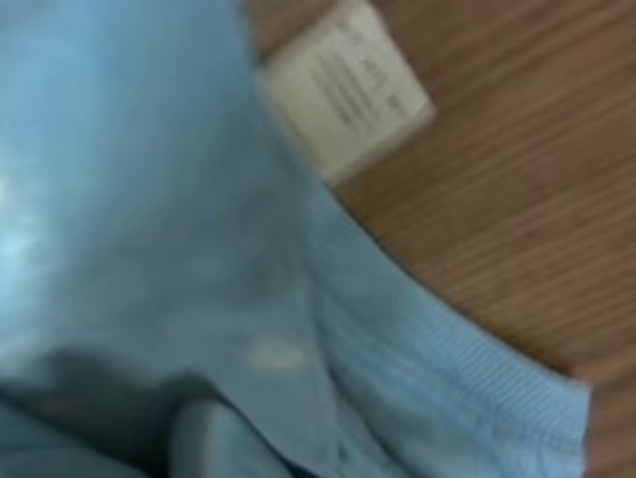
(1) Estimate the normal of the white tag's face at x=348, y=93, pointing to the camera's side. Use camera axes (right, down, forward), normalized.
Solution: [0.21, 0.25, -0.95]
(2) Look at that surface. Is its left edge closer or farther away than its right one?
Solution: Closer
